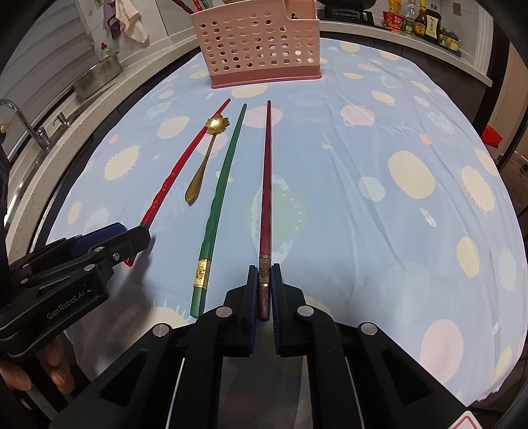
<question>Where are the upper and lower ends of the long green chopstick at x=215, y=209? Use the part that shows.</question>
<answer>x=245, y=103 and x=195, y=318</answer>
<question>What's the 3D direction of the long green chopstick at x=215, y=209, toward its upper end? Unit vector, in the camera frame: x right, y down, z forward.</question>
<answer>[0.08, -0.85, 0.52]</answer>
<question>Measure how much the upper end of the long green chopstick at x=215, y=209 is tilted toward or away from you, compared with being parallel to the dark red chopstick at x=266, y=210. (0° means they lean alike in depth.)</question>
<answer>1° toward me</answer>
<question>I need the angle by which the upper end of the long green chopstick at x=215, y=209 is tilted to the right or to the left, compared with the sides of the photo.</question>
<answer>13° to the right</answer>
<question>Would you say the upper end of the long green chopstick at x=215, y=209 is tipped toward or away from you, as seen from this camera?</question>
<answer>away from me</answer>
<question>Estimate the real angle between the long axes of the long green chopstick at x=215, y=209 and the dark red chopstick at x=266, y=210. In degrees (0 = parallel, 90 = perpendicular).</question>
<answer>3°</answer>
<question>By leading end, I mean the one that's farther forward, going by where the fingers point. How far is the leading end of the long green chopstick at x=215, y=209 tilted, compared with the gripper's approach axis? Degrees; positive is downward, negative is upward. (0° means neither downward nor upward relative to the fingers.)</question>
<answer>-46</answer>
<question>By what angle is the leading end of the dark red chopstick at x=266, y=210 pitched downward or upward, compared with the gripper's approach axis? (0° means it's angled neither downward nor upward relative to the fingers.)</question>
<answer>46° upward</answer>
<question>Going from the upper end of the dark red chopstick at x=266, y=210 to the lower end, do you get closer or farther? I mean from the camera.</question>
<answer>closer</answer>
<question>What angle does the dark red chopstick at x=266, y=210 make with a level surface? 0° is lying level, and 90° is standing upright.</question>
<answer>1°</answer>
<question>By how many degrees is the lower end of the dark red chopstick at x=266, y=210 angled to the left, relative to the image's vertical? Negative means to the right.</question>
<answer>2</answer>
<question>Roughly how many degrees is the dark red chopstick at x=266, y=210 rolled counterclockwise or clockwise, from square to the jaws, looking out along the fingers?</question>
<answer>2° clockwise</answer>
